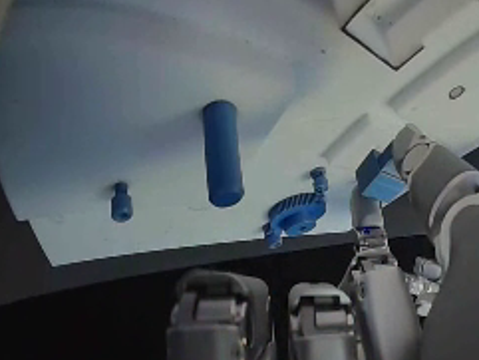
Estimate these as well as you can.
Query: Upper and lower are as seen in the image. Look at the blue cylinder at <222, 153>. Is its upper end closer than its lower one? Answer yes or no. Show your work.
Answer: Ends: upper <220, 100>; lower <227, 206>
Axis, lower to upper (right, down, forward): [-0.14, -0.87, 0.47]
Result: no
